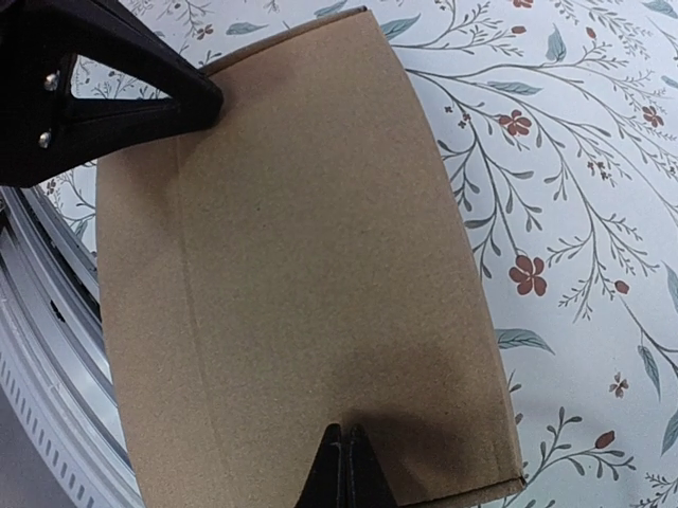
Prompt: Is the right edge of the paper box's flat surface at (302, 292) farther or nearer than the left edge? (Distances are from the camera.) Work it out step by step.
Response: Normal (right, down, forward): x=-0.24, y=-0.18, z=-0.95
Result: nearer

